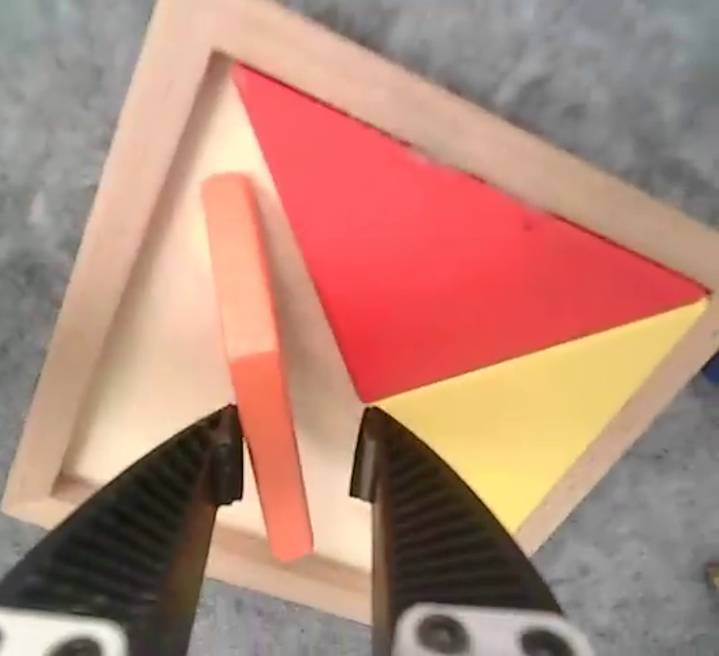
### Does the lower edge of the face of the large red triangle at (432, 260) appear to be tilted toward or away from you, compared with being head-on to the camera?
Away.

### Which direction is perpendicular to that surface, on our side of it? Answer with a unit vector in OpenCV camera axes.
(0.03, 0.51, -0.86)

